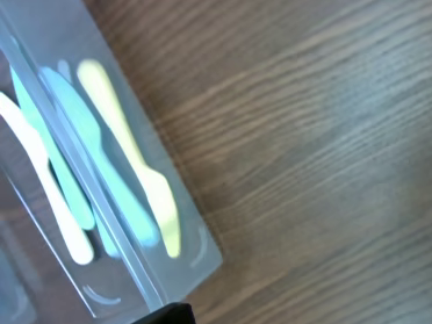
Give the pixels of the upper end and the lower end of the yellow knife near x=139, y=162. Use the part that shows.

x=83, y=60 and x=188, y=251

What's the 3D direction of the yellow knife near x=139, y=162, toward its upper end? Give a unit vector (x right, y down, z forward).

(-0.43, -0.90, 0.09)

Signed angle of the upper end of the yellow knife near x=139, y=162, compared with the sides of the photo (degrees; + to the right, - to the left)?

-29

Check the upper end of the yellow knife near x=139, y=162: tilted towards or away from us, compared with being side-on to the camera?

Away from us

